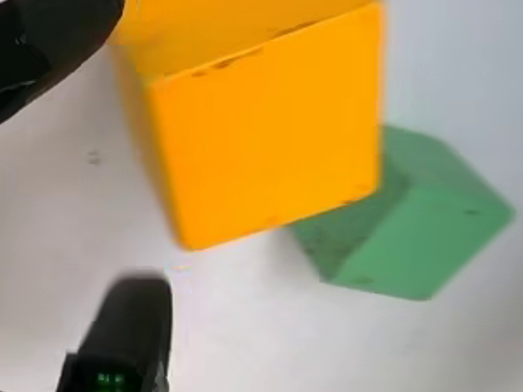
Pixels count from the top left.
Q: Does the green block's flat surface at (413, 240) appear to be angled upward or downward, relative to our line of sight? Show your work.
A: Normal (right, down, forward): (0.38, 0.62, -0.69)
Result: down
